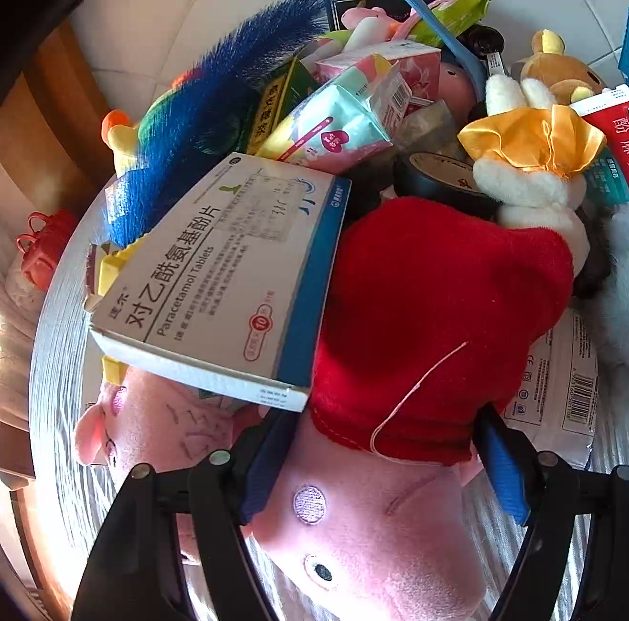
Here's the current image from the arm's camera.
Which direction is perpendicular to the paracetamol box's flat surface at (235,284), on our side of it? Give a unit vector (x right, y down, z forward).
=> x=0.18, y=-0.60, z=-0.78
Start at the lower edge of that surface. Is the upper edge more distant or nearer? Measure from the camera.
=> More distant
